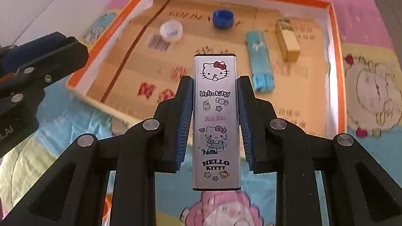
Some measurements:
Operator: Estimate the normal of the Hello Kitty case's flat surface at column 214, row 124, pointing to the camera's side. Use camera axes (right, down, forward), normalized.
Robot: (-0.09, -0.21, -0.97)
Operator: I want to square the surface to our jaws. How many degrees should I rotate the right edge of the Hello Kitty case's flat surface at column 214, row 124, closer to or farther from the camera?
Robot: turn it farther from the camera by 2 degrees
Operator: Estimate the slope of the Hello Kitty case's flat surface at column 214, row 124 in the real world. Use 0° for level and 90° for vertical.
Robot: 13 degrees
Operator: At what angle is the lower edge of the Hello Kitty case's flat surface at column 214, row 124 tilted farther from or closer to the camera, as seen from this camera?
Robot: closer by 9 degrees
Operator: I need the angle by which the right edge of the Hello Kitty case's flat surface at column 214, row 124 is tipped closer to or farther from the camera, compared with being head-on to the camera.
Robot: closer by 2 degrees
